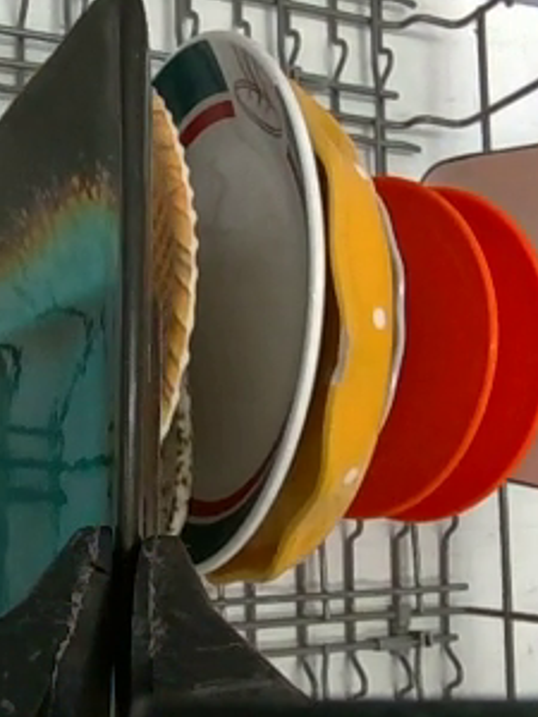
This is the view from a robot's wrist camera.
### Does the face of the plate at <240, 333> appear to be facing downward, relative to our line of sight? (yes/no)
no

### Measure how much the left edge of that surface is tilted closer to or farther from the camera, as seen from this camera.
farther from the camera by 61 degrees

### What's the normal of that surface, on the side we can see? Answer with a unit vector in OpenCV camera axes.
[-0.85, -0.14, -0.50]

